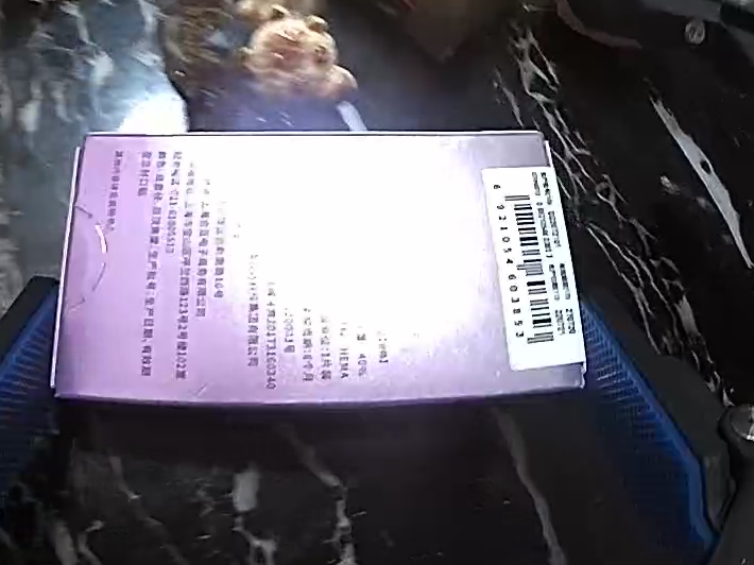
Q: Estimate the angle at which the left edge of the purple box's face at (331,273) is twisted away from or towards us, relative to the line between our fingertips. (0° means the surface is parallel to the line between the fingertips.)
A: 0°
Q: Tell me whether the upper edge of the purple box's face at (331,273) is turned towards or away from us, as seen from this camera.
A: away
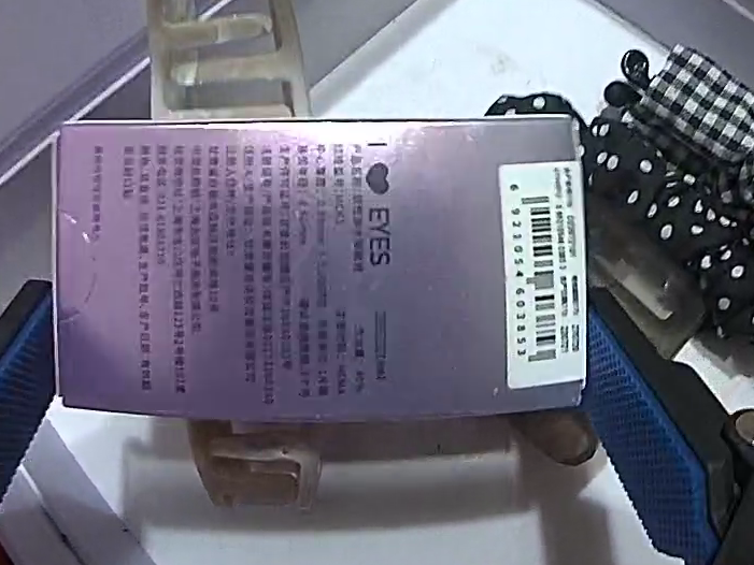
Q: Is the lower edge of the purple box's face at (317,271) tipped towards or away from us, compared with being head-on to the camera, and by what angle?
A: 1° towards
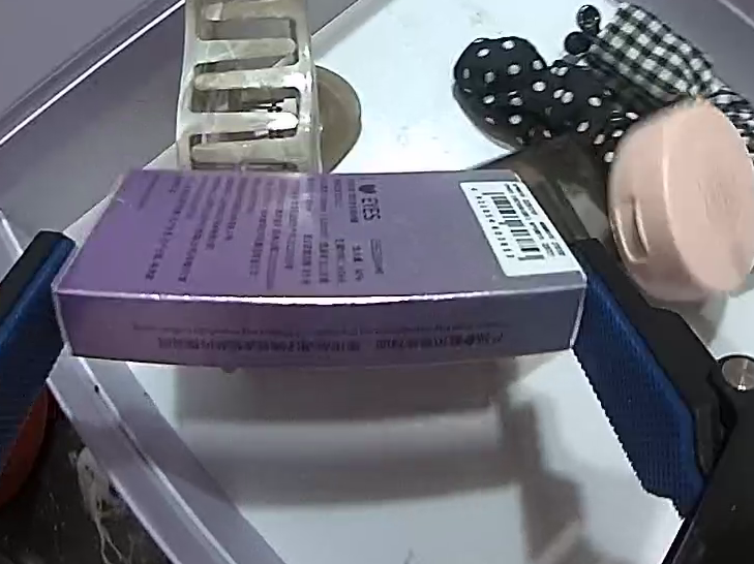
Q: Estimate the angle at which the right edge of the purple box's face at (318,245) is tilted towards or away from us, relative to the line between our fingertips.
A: 1° towards
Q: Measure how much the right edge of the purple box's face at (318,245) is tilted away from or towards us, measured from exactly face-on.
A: 0°
